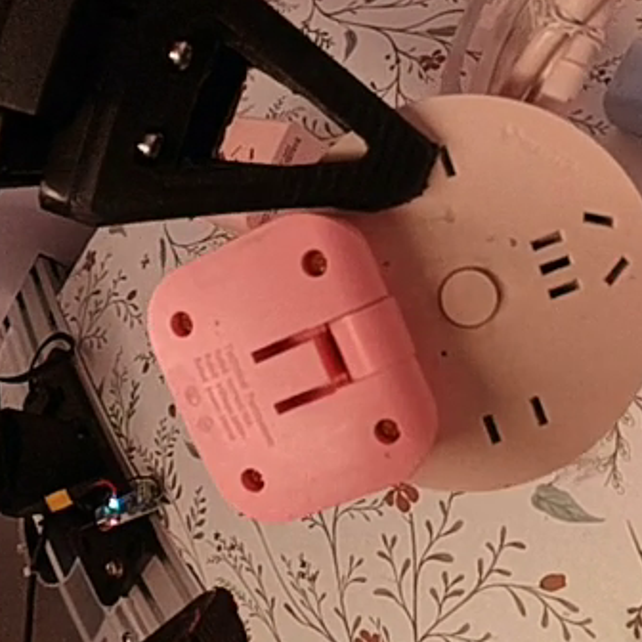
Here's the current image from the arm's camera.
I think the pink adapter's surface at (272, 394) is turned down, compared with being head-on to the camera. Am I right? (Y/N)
Y
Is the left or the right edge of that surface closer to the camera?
the right edge
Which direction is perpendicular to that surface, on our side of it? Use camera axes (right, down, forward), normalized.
x=-0.25, y=0.13, z=-0.96
